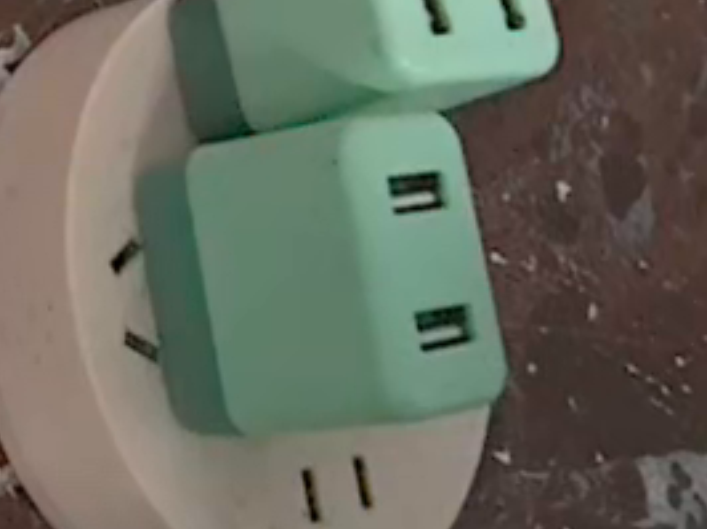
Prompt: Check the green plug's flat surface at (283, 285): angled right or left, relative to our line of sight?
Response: Left

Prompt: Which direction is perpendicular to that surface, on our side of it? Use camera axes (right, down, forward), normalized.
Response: x=-0.62, y=0.10, z=-0.78

